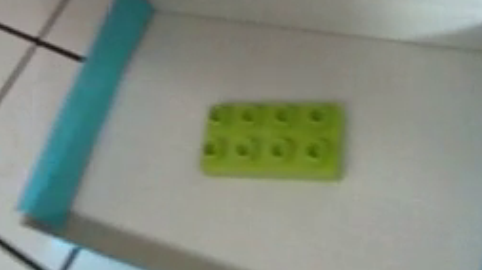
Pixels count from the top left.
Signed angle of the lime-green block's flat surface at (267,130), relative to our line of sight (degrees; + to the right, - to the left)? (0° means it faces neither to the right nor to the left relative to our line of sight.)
-19
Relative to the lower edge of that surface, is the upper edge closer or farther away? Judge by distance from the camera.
farther away
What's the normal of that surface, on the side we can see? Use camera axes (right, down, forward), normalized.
x=-0.33, y=-0.42, z=-0.85
